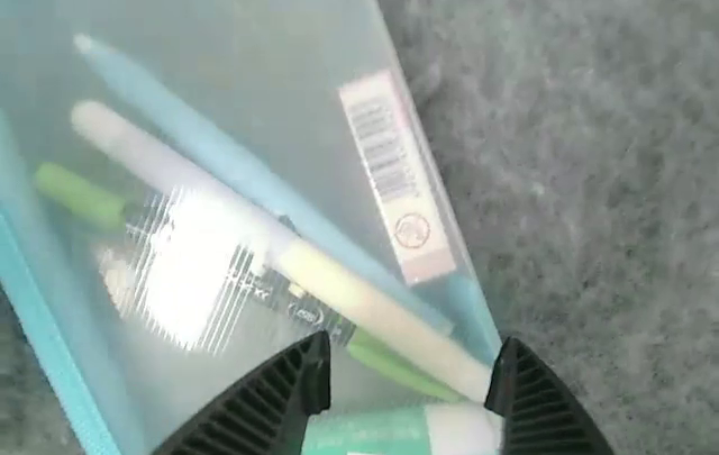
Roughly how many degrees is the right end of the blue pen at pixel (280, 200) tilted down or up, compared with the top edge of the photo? down by 38°
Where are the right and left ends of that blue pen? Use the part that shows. (450, 331) and (72, 40)
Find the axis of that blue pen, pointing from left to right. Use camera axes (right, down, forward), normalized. (0.79, 0.61, 0.03)
